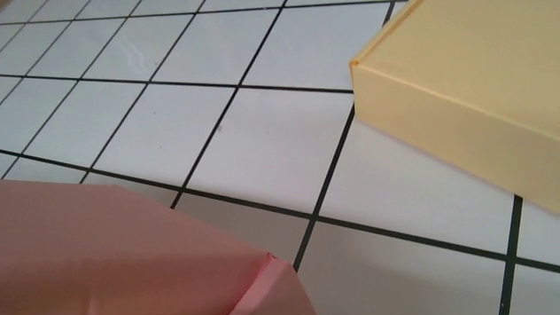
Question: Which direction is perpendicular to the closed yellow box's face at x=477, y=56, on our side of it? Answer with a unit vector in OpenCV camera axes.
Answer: [-0.28, -0.60, -0.75]

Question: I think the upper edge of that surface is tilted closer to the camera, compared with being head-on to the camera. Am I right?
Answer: No

